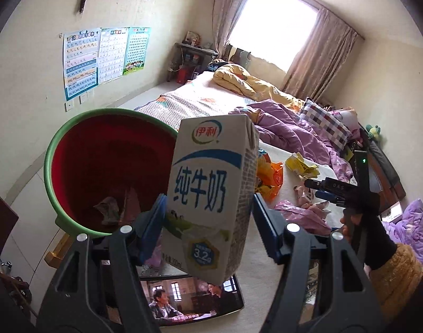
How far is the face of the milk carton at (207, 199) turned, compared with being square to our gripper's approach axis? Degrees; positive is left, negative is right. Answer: 28
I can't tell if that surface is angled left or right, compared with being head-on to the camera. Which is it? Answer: Left
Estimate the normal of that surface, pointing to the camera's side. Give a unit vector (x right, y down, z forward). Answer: [-0.41, -0.14, -0.90]
